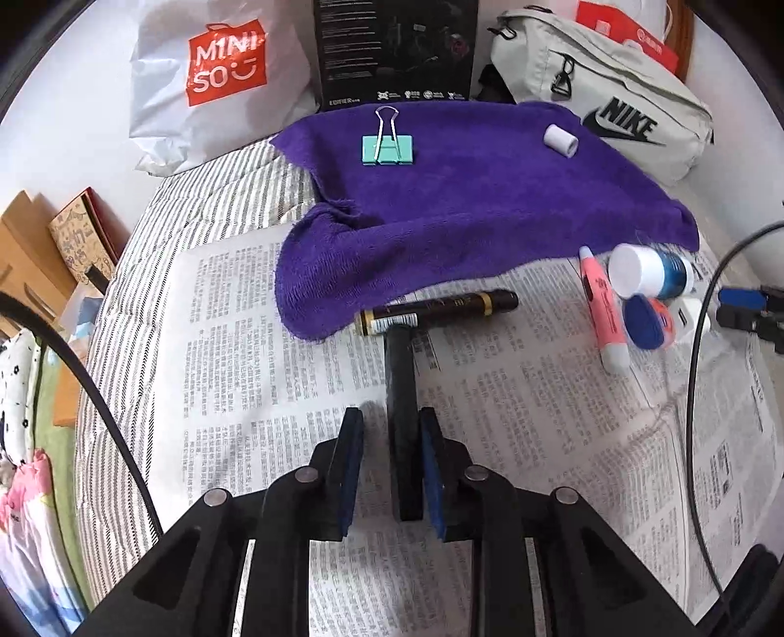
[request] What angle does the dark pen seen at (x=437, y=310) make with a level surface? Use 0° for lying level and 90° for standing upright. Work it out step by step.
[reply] Ends: right (x=519, y=300); left (x=356, y=322)
Axis, left to right (right, down, forward): x=0.98, y=-0.15, z=0.12
Up: x=-0.03, y=-0.54, z=-0.84
Result: 3°
